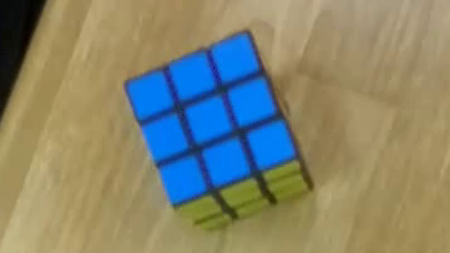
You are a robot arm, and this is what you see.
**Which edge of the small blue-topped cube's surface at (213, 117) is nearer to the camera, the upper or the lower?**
Lower

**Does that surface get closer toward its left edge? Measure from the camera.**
No

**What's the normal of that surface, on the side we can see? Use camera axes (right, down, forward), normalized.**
(-0.20, -0.27, -0.94)

